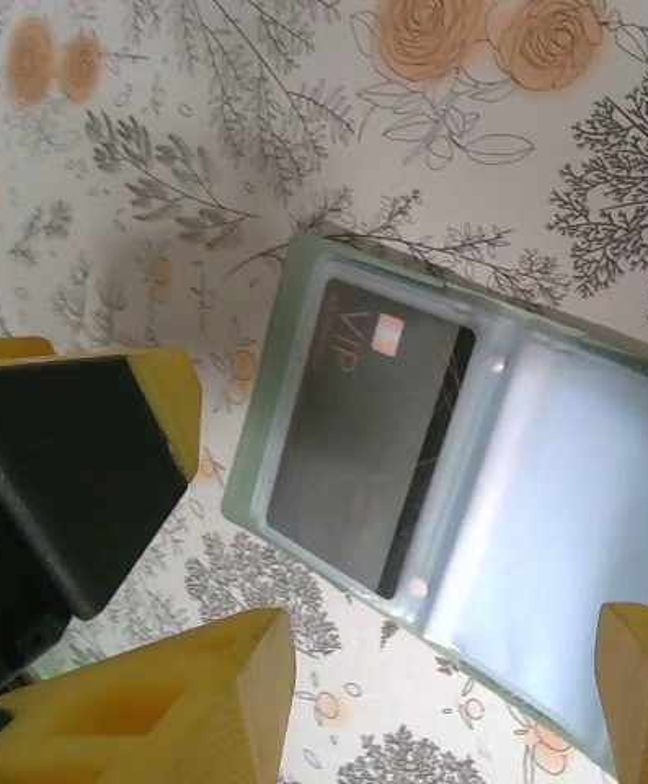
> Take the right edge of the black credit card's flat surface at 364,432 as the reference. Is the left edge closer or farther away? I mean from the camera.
farther away
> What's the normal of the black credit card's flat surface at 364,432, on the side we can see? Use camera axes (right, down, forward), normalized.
x=-0.62, y=0.05, z=-0.78
